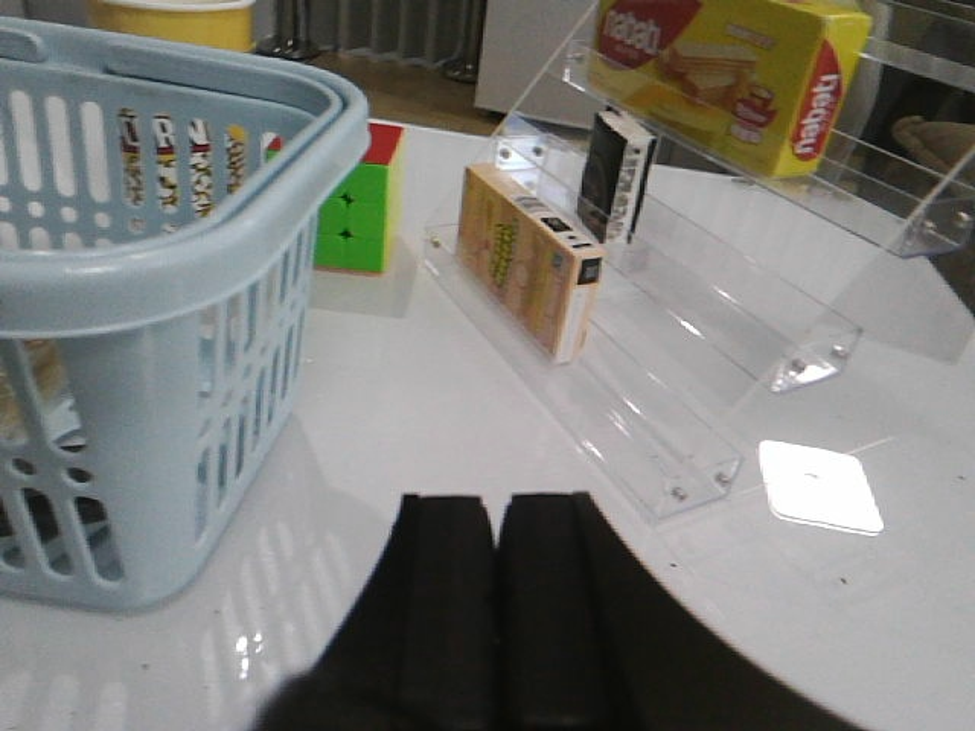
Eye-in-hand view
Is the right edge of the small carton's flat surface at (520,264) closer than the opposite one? yes
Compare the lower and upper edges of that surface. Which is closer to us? upper
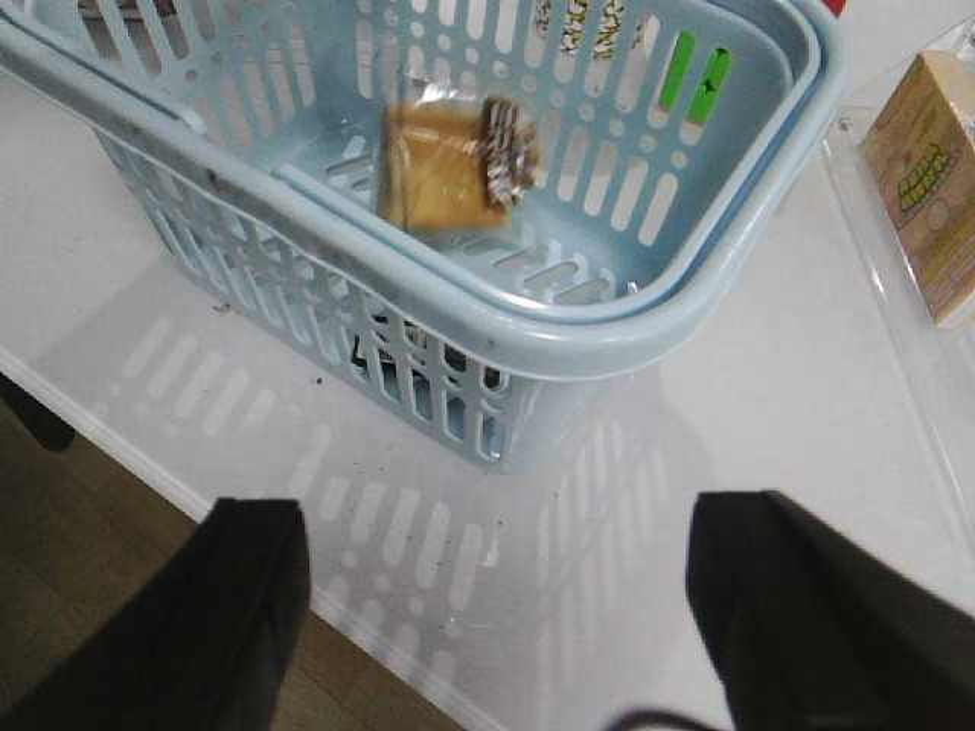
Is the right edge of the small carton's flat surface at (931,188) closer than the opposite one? yes
